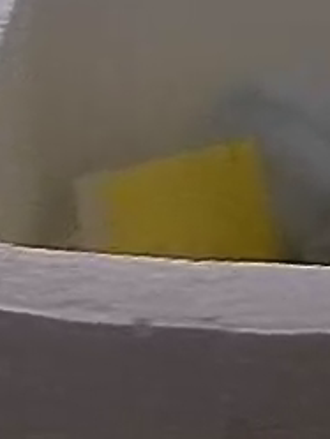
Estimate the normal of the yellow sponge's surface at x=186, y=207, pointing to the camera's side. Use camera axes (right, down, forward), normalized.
(0.01, -0.26, -0.97)
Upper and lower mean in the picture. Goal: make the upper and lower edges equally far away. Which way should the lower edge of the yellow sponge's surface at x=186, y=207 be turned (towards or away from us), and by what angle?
turn it away from us by 15°
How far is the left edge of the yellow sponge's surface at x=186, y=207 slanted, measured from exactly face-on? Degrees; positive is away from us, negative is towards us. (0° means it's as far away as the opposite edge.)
-1
